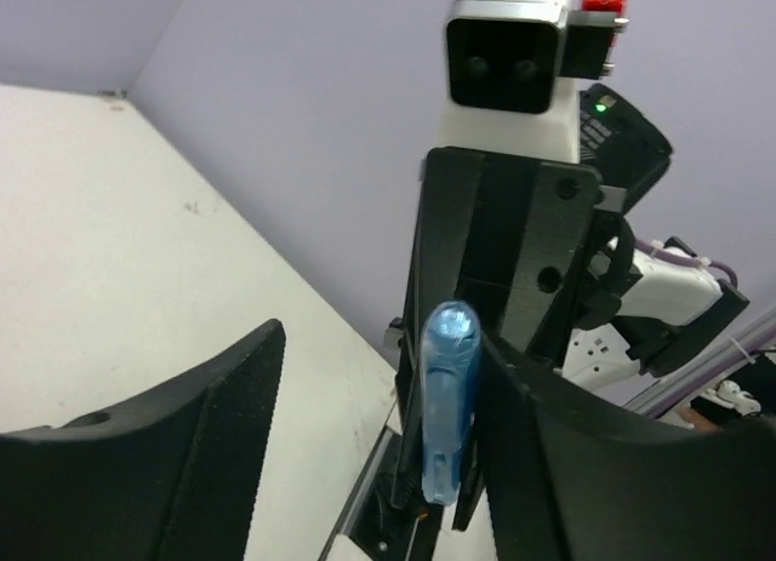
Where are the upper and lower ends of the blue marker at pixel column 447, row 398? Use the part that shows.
column 456, row 300 and column 437, row 504
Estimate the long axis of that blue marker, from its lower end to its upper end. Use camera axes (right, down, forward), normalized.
(0.00, -0.85, -0.53)
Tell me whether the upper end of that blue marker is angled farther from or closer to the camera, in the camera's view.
Closer.
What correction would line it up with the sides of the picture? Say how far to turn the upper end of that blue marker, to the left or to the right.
Turn it left by 5°.
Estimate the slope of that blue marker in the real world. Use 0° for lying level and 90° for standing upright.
49°.
